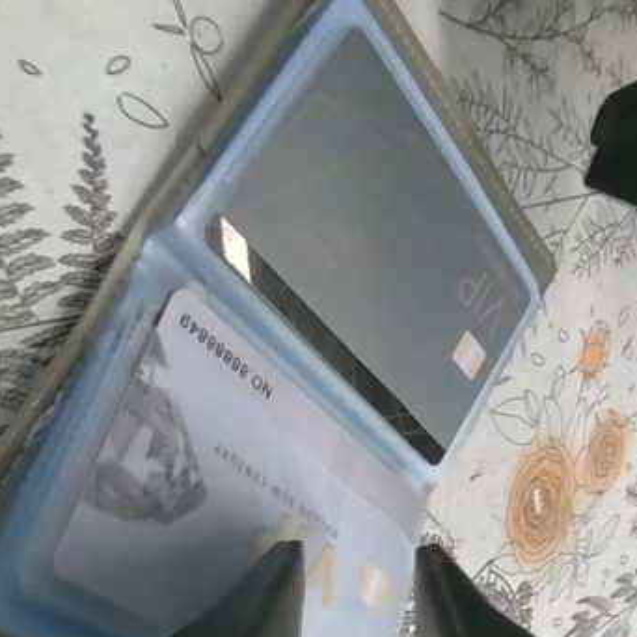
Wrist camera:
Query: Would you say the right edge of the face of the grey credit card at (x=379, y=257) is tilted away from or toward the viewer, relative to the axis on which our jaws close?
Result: Away.
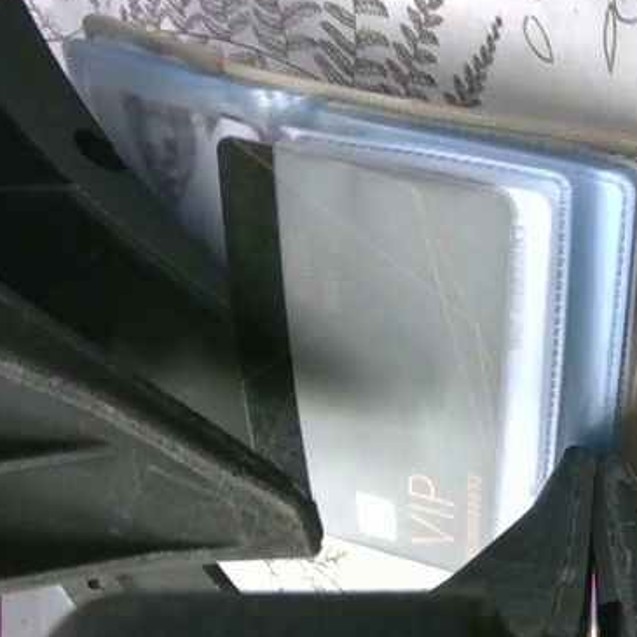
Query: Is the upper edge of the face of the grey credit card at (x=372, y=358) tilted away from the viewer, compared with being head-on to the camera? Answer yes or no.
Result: No.
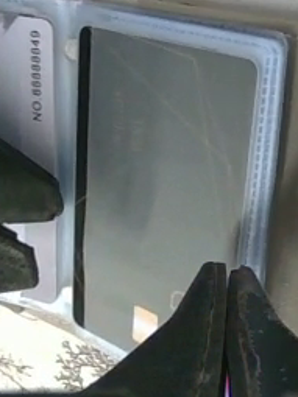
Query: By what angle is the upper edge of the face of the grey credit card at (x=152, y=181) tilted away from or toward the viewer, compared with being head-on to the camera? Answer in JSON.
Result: {"direction": "toward", "degrees": 15}
